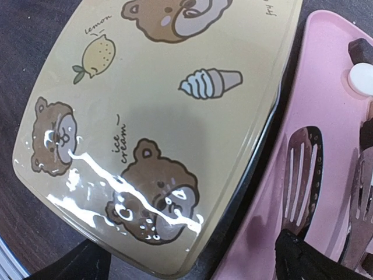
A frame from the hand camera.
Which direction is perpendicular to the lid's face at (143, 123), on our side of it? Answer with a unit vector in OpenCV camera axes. (-0.12, -0.10, -0.99)
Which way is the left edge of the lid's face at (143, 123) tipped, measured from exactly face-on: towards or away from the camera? away from the camera
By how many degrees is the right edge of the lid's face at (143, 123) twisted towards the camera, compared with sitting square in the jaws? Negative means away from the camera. 5
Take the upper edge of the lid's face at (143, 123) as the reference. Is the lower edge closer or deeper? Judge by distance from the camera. closer
